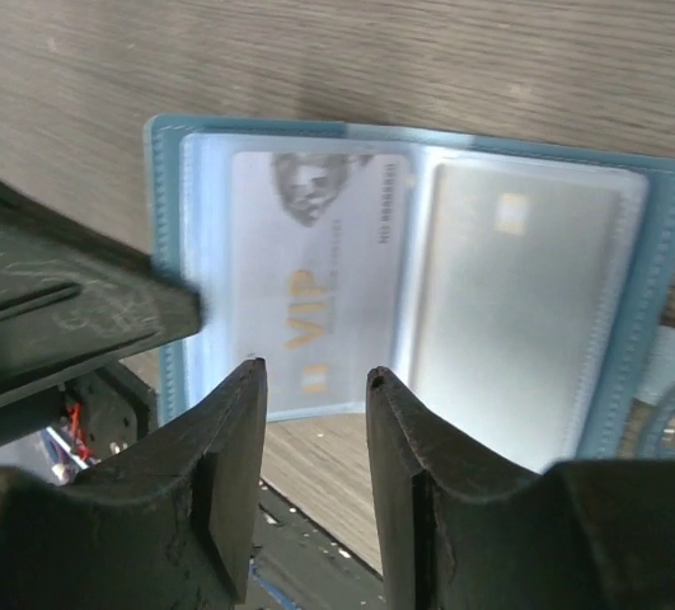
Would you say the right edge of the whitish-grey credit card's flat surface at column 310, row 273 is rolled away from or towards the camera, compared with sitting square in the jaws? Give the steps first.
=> Normal (right, down, forward): x=0.28, y=0.37, z=-0.89
Line between the fingertips: x=1.00, y=0.00, z=0.03
Result: Away.
